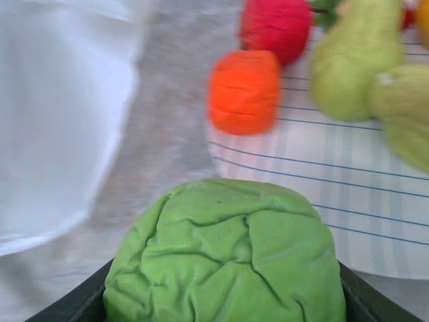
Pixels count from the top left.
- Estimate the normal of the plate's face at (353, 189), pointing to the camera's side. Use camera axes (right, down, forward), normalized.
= (-0.17, -0.46, -0.87)
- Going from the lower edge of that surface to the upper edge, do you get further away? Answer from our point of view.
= Yes.
